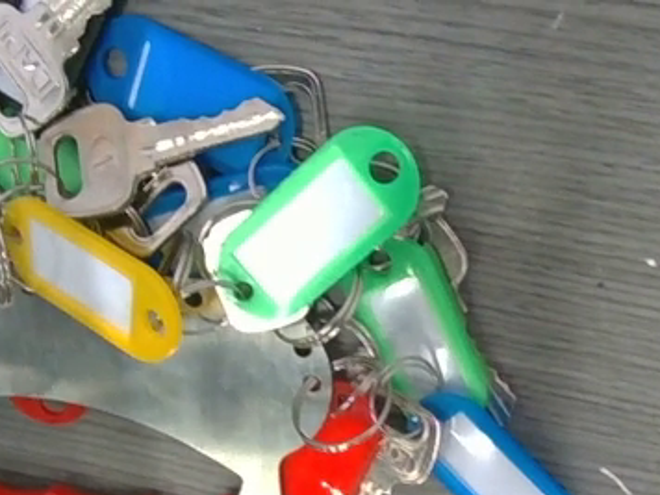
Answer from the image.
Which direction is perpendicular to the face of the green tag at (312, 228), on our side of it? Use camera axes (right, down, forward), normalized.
x=-0.11, y=0.11, z=-0.99
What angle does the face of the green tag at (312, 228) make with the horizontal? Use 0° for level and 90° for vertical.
11°
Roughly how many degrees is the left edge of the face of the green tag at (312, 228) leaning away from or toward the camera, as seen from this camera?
away from the camera by 7°
